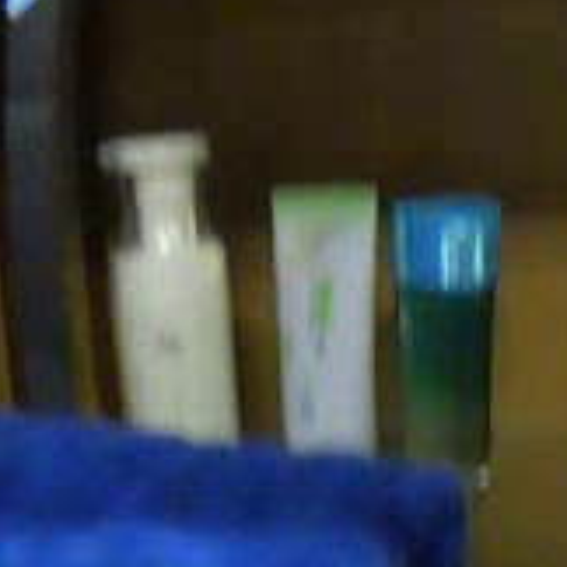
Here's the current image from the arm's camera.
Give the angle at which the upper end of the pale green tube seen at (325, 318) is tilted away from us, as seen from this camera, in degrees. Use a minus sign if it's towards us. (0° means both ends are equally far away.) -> -4
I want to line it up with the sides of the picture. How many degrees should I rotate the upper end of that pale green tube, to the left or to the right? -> turn it 1 degree right
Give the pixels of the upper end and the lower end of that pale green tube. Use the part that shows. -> (324, 184) and (330, 454)
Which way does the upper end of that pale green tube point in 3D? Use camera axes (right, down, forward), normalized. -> [-0.06, -1.00, -0.02]
